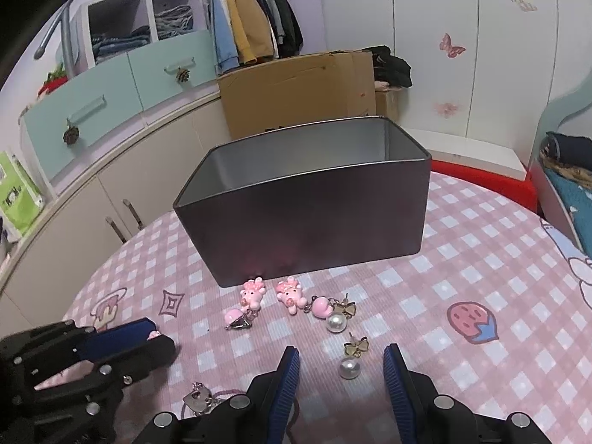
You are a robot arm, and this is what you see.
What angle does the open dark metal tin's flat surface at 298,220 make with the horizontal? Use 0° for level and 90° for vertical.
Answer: 89°
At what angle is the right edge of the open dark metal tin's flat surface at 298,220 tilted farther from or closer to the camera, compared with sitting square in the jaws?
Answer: farther from the camera by 9°
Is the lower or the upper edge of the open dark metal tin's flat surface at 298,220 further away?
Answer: the lower edge
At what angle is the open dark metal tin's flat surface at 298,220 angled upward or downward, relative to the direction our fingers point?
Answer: downward by 35°
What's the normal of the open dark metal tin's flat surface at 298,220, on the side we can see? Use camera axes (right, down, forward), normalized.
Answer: [0.02, 0.58, -0.81]
